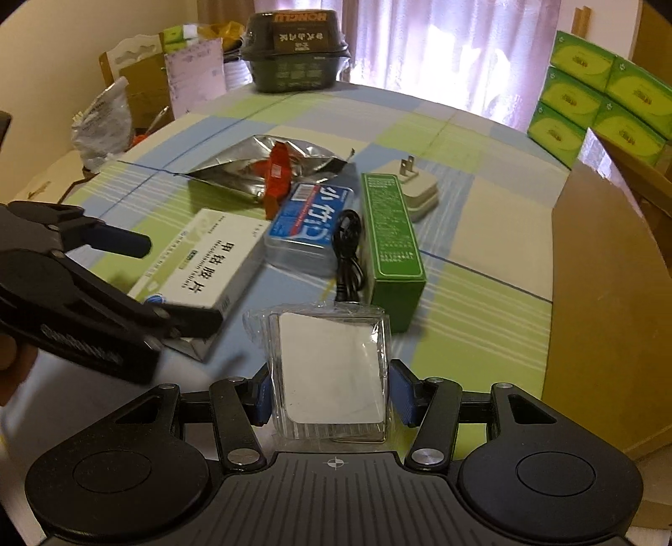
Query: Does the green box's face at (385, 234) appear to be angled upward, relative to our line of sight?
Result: Yes
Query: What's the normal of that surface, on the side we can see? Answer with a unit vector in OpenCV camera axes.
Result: (0.02, -0.66, -0.75)
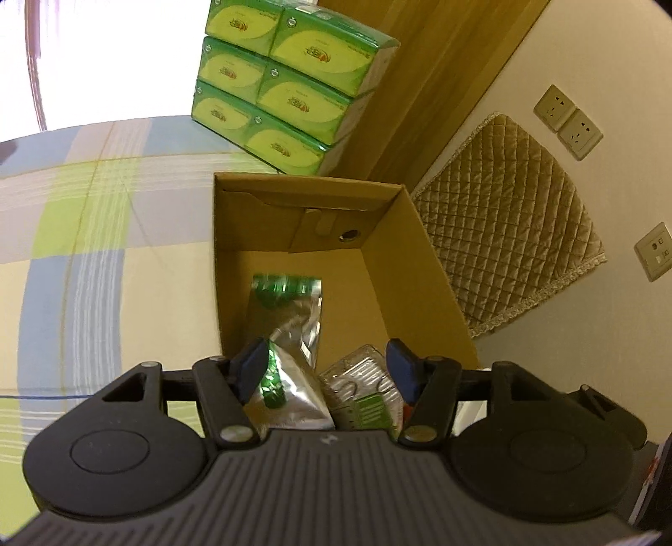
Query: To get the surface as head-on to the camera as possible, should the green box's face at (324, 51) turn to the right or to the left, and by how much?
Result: Turn it 24 degrees to the right
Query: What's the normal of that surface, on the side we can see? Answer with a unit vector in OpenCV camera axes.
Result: (-0.38, 0.65, -0.66)
